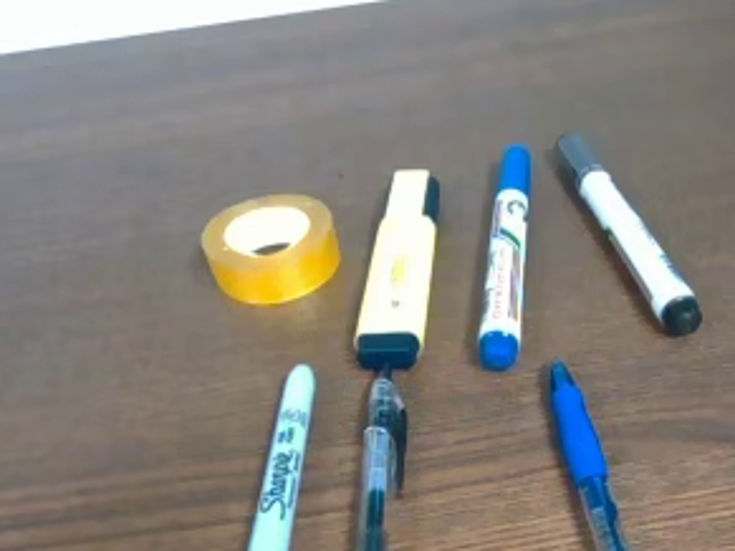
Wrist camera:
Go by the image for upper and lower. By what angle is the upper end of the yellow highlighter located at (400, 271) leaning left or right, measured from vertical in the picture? Right by 10°.
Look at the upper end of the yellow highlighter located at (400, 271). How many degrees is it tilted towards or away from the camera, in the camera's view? Away from the camera by 50°.
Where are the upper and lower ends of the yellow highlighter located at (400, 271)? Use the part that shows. (418, 169) and (383, 371)
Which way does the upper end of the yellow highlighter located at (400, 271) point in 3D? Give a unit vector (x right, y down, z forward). x=0.14, y=-0.65, z=0.75
